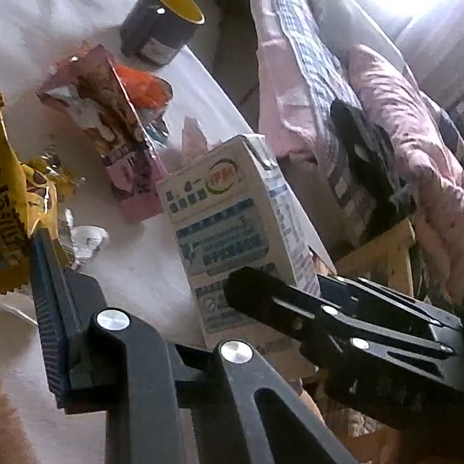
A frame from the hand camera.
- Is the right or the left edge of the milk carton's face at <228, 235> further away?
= the left edge
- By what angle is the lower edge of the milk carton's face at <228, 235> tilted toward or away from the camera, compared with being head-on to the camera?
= away from the camera by 10°
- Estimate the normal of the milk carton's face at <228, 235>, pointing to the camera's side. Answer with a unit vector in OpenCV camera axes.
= [-0.37, 0.16, -0.92]
